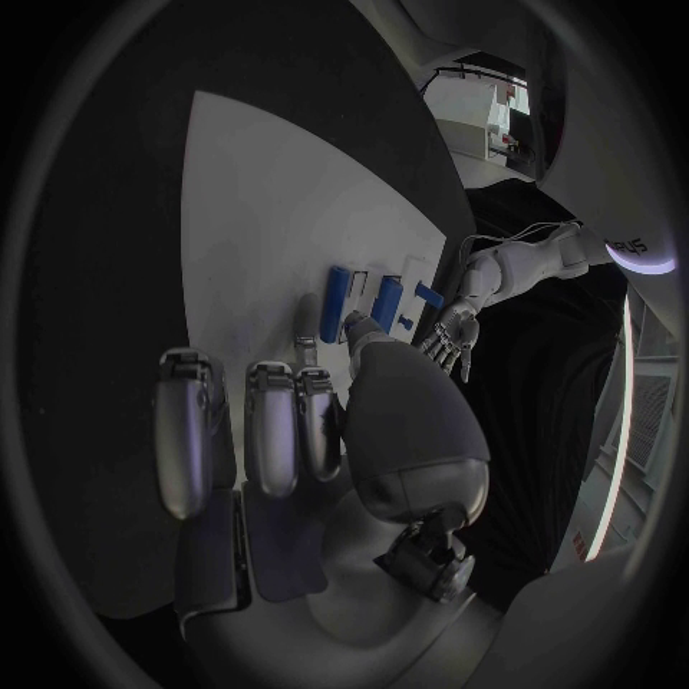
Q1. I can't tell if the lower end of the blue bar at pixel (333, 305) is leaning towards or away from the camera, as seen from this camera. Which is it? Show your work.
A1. Ends: lower (326, 342); upper (341, 267)
Axis, upper to lower (right, down, forward): [-0.25, 0.85, 0.46]
Result: away

